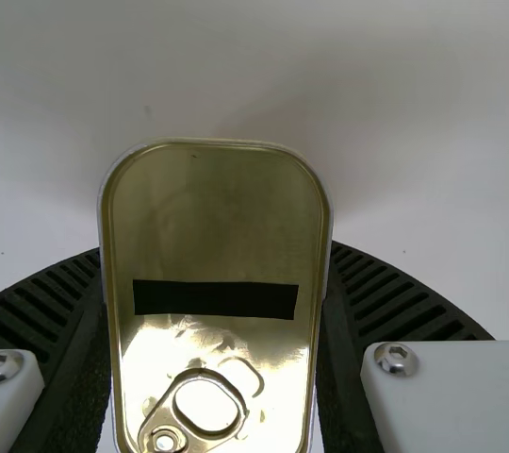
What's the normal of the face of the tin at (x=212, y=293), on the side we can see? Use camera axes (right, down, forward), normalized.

x=0.09, y=0.18, z=-0.98

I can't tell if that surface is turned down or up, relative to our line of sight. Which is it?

down

